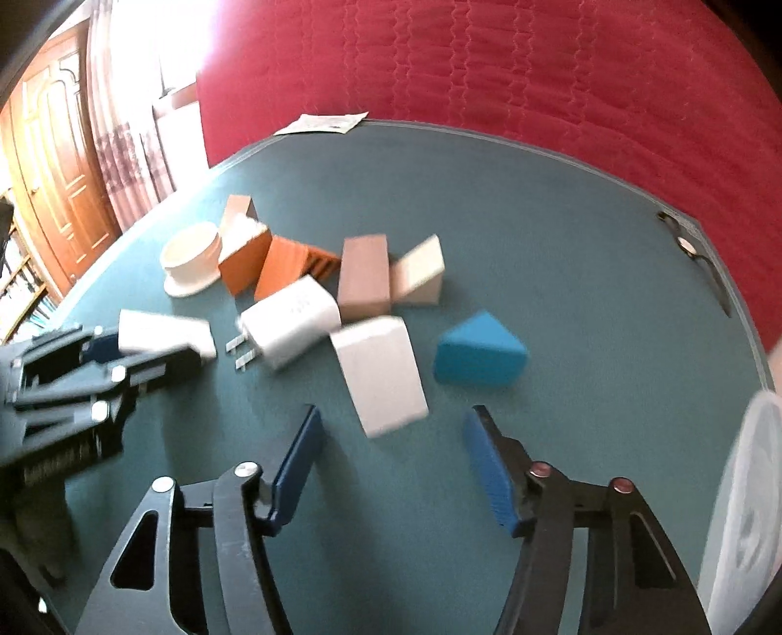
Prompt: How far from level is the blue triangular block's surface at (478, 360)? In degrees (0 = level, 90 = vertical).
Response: 85°

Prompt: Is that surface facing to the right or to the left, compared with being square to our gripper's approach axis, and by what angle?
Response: to the left by 13°

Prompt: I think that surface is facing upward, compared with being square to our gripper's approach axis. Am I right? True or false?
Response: false

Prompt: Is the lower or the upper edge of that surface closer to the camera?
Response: the upper edge

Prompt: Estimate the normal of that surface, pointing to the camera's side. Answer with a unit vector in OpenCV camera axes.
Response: [-0.19, 0.68, -0.70]

